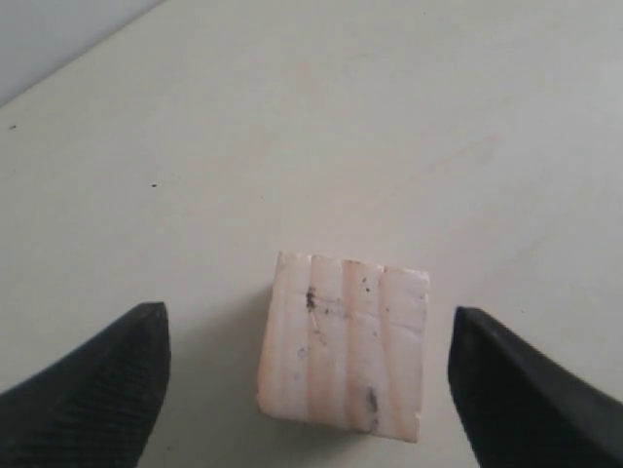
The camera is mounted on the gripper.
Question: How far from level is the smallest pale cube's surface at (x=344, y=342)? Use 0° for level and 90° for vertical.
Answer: 1 degree

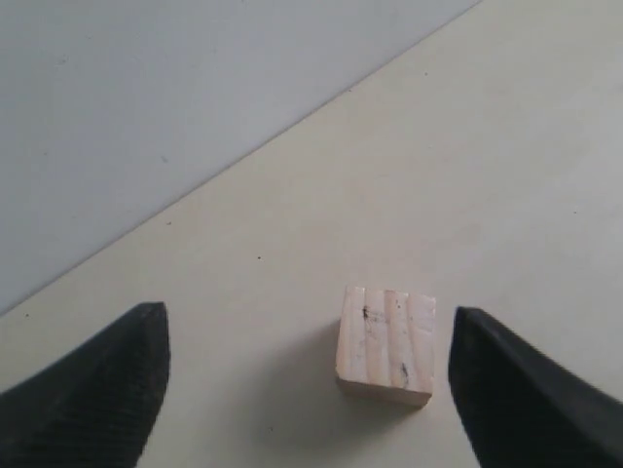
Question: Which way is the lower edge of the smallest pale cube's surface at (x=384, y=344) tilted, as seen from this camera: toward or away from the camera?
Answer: toward

